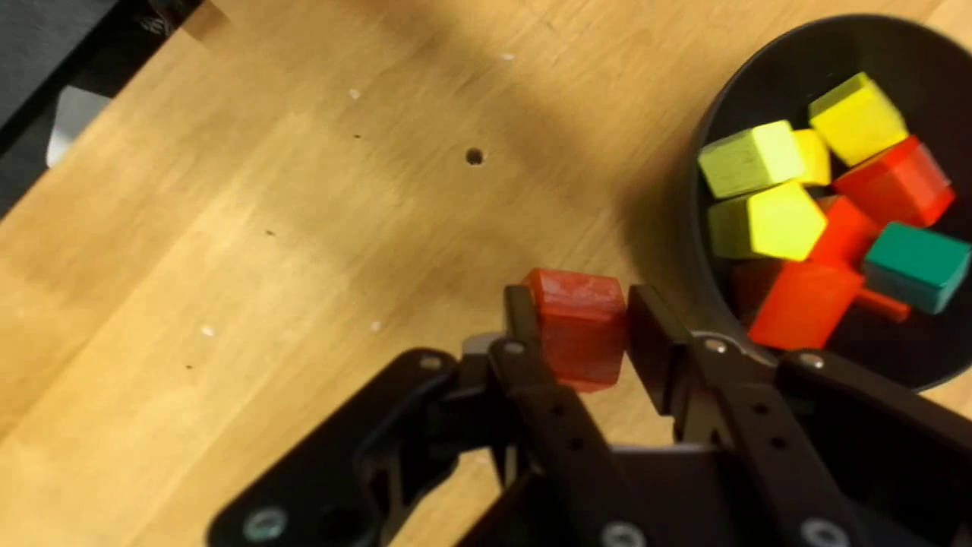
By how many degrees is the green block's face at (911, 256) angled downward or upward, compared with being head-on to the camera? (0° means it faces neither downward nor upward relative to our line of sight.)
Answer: 26 degrees upward
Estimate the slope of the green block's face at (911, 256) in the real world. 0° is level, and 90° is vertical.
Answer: 50 degrees
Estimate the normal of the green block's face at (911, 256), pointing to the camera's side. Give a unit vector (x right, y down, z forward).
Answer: [-0.58, -0.41, -0.70]
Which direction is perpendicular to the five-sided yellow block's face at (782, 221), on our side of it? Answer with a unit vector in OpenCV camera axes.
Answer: [0.06, 0.03, -1.00]
